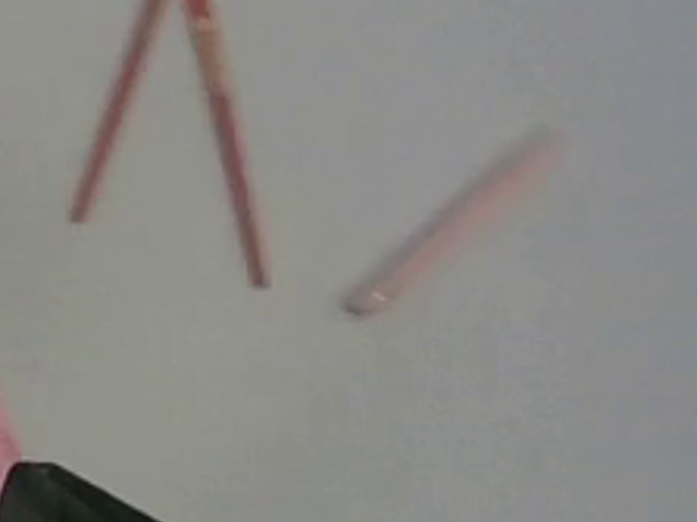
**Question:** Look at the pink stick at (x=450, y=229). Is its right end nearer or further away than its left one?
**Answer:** Further away.

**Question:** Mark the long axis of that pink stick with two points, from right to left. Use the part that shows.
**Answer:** (x=558, y=138) and (x=351, y=313)

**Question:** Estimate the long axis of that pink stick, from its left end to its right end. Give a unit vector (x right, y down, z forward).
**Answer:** x=0.59, y=-0.54, z=0.60

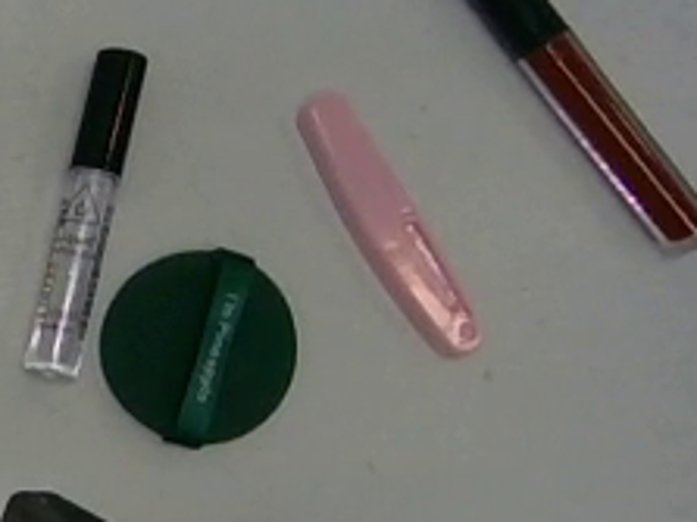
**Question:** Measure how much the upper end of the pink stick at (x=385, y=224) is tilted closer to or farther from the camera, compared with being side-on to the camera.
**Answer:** Closer to the camera by 3°.

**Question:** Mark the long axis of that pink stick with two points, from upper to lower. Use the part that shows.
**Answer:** (x=310, y=97) and (x=462, y=356)

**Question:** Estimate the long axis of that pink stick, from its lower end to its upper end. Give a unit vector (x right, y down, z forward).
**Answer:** x=-0.47, y=-0.88, z=-0.06

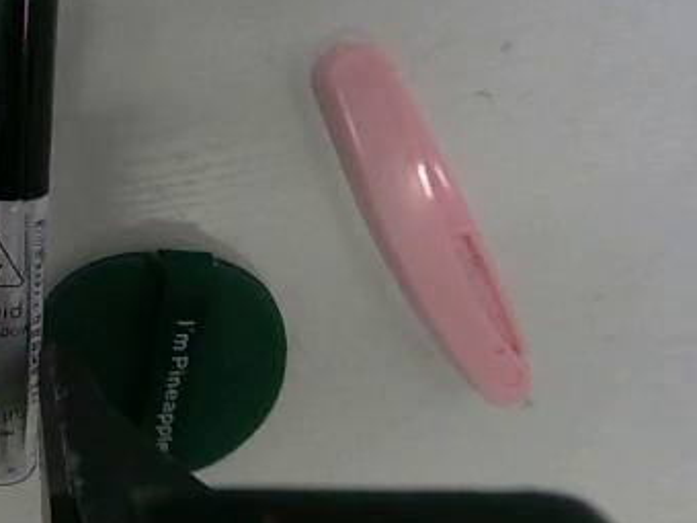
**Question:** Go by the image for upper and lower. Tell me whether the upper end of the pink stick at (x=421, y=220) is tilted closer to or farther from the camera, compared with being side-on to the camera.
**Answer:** Closer to the camera.

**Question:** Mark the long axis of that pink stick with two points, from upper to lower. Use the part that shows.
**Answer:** (x=335, y=45) and (x=512, y=406)

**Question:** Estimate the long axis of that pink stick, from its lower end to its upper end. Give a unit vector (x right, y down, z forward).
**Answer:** x=-0.41, y=-0.82, z=-0.39

